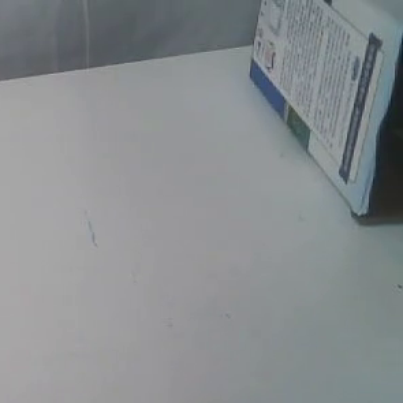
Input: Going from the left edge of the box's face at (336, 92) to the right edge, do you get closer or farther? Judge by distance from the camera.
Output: closer
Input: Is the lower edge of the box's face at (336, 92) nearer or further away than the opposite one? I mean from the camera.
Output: further away
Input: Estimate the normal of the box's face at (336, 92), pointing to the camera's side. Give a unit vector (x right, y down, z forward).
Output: [-0.96, 0.11, -0.25]
